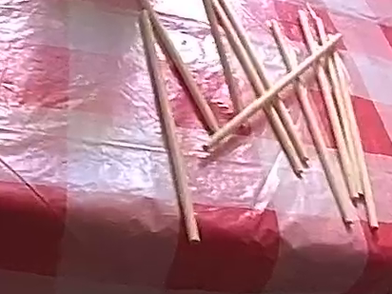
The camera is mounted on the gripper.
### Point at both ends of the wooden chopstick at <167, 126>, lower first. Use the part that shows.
<193, 242> and <139, 10>

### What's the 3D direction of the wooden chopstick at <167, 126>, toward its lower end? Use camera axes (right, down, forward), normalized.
[0.19, 0.72, -0.67]

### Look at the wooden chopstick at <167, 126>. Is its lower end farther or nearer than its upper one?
Nearer

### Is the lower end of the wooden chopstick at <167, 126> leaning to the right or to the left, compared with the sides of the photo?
Right

